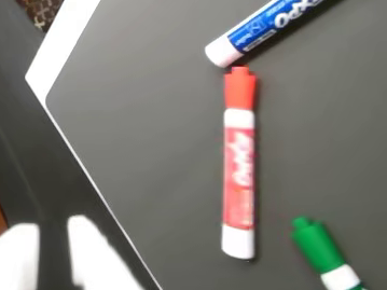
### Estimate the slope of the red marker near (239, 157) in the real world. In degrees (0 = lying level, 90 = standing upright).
2°

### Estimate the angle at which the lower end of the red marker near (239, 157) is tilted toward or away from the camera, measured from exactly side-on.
9° away from the camera

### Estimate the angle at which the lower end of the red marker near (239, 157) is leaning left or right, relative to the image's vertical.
0°

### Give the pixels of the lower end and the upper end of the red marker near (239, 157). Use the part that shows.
(238, 258) and (238, 66)

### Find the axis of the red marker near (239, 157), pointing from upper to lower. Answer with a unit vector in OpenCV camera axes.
x=-0.06, y=0.99, z=0.13

